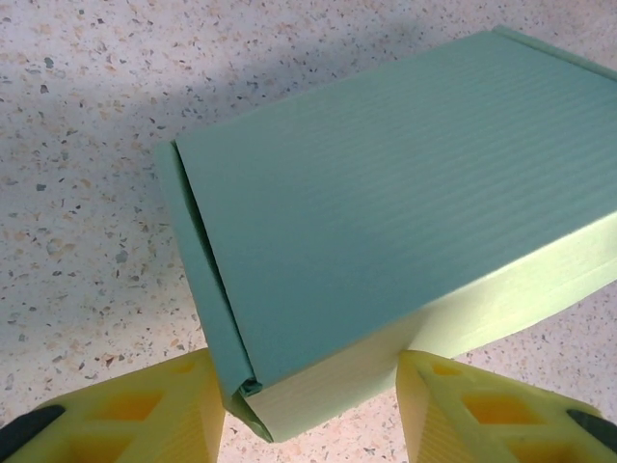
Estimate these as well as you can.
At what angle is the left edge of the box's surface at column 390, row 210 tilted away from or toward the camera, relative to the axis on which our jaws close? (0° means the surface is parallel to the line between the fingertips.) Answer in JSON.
{"direction": "away", "degrees": 5}

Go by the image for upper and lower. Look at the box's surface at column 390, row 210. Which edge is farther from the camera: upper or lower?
The upper edge

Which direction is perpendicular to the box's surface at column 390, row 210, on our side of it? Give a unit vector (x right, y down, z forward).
(-0.10, -0.64, -0.76)

